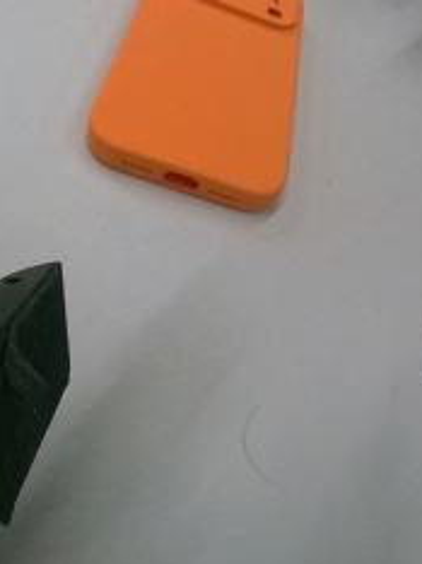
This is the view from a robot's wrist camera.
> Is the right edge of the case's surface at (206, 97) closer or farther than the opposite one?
farther
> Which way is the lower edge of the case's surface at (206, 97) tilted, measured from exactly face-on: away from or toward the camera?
toward
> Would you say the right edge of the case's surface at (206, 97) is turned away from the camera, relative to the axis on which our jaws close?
yes
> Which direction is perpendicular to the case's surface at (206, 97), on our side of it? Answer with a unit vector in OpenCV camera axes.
(0.29, -0.51, -0.81)
